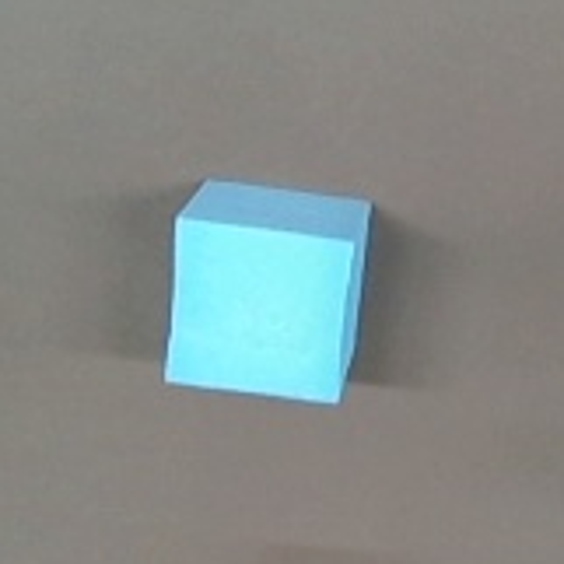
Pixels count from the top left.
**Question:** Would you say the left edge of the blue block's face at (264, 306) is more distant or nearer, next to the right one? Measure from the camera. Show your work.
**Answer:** Normal (right, down, forward): (-0.12, 0.27, -0.95)
Result: More distant.

